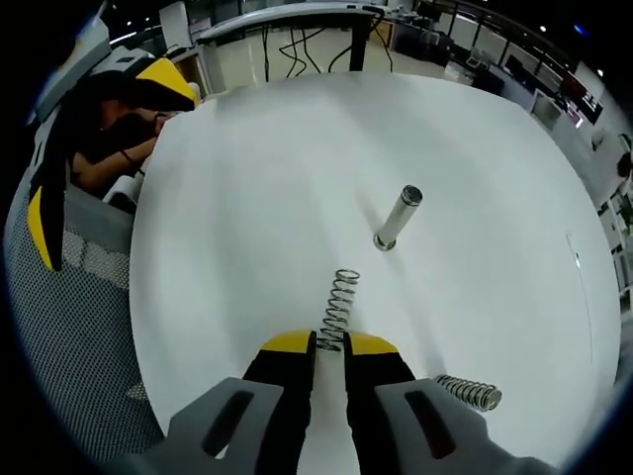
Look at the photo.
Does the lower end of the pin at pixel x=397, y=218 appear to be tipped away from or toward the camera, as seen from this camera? Away
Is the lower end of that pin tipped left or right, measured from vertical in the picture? Left
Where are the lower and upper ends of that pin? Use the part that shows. x=378, y=248 and x=416, y=187
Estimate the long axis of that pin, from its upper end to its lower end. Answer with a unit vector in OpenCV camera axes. [0.01, 0.43, 0.90]
